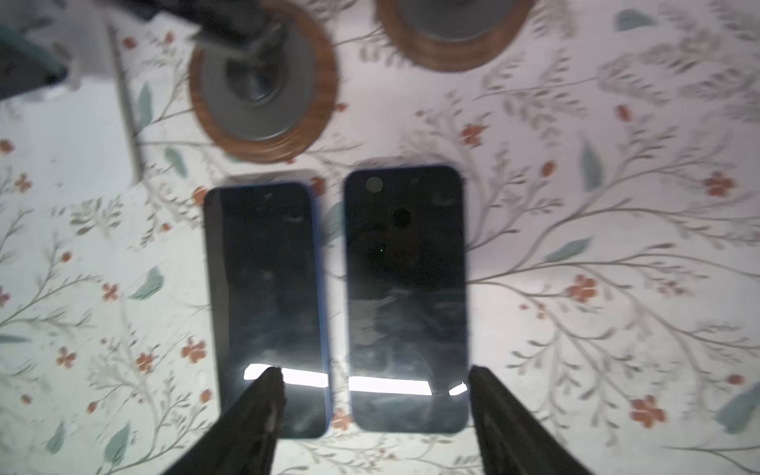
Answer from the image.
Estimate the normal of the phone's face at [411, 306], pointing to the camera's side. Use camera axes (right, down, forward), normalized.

[-0.06, 0.07, -1.00]

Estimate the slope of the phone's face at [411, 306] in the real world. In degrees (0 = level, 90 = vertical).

1°.

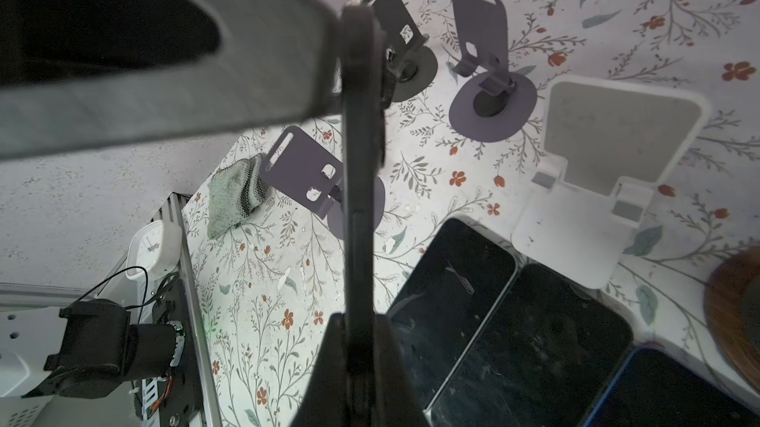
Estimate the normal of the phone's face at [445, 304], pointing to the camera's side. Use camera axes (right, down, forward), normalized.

[-0.47, -0.25, -0.84]

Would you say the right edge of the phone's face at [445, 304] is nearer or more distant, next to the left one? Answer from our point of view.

Nearer.

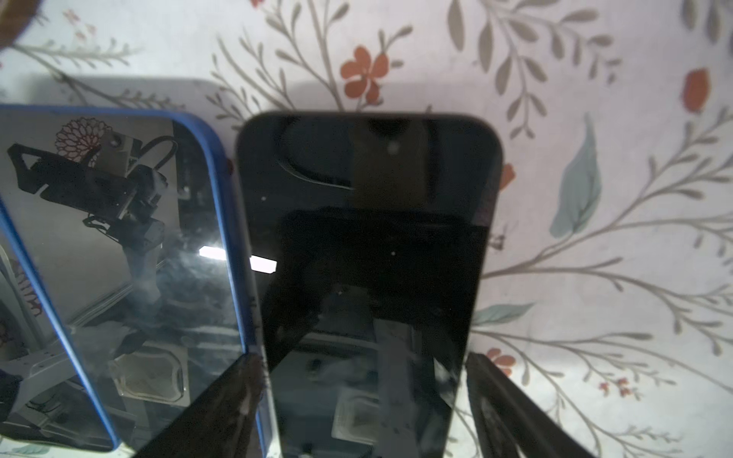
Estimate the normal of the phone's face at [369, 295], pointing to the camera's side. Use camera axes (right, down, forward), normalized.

[-0.03, 0.39, -0.92]

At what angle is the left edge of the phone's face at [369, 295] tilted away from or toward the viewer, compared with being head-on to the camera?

1° away.

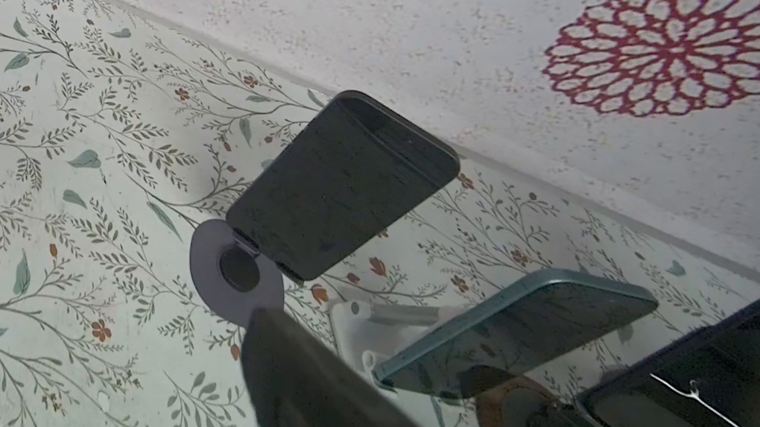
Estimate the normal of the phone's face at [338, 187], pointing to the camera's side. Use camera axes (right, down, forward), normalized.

[-0.14, 0.62, -0.78]

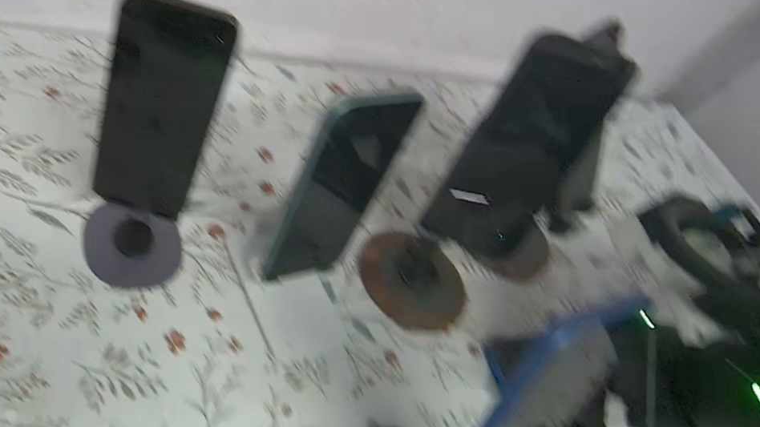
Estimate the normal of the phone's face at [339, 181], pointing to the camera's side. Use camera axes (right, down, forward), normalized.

[0.56, 0.67, -0.48]

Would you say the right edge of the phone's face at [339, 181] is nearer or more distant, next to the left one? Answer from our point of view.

More distant.

